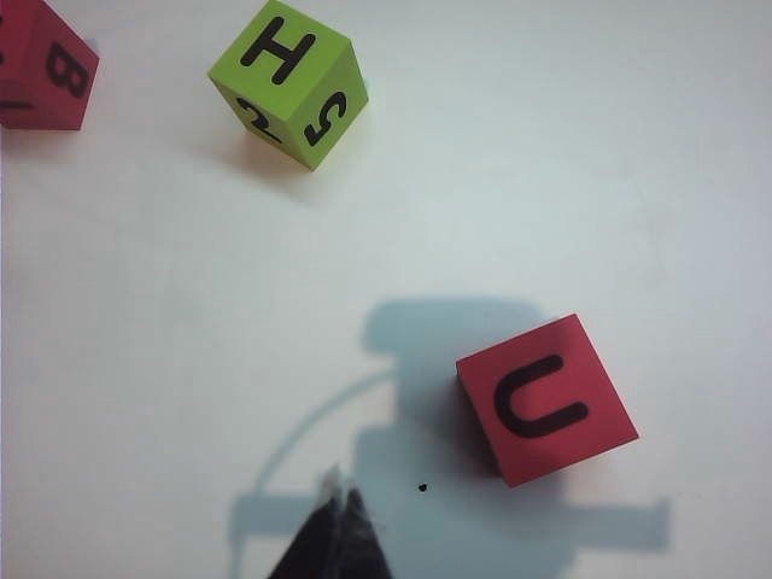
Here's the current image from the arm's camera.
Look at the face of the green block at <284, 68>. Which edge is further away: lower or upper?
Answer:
the upper edge
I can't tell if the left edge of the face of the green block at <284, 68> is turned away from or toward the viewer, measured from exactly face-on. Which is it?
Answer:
away from the viewer
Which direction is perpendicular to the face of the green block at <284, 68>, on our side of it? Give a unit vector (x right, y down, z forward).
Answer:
(-0.14, -0.25, -0.96)
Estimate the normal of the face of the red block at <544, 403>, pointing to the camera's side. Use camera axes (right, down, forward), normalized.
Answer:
(-0.14, -0.25, -0.96)
